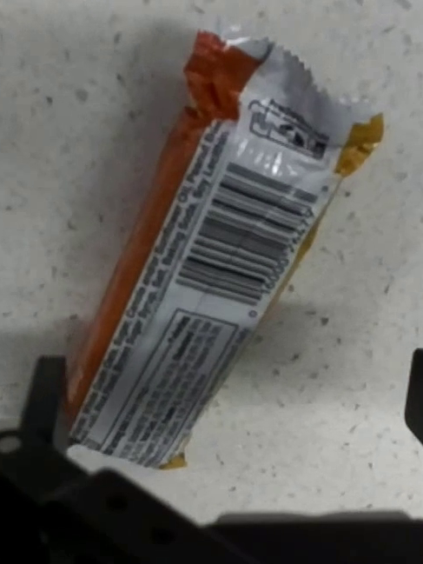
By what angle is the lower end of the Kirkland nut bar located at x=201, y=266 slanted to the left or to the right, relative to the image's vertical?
28° left
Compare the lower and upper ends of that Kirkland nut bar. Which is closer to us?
upper
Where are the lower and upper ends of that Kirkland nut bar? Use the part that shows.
x=101, y=456 and x=310, y=60
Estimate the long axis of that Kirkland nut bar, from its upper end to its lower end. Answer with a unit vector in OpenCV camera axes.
[-0.45, 0.84, 0.30]
